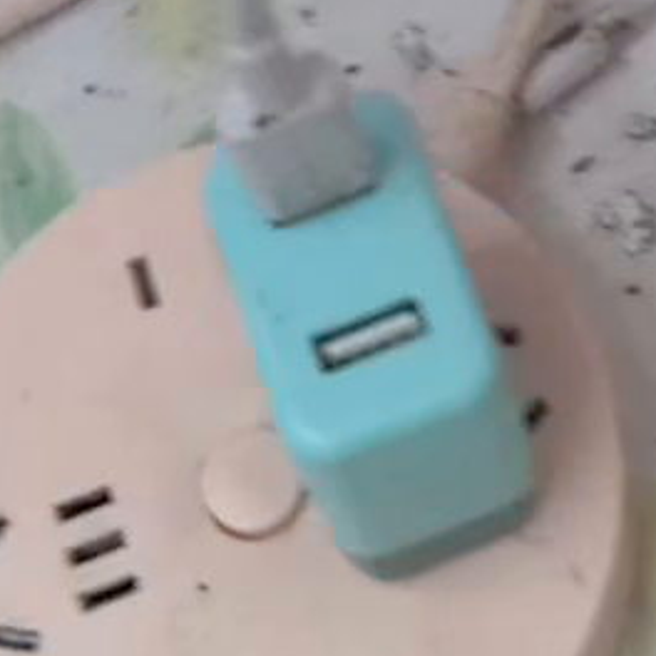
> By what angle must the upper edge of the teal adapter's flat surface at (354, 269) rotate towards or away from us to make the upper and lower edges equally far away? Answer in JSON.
{"turn": "towards", "degrees": 23}
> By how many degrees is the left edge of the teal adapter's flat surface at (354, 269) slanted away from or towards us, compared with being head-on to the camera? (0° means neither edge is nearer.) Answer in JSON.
{"direction": "away", "degrees": 12}
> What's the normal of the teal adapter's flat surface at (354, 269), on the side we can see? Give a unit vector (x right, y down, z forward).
(-0.20, -0.36, -0.91)
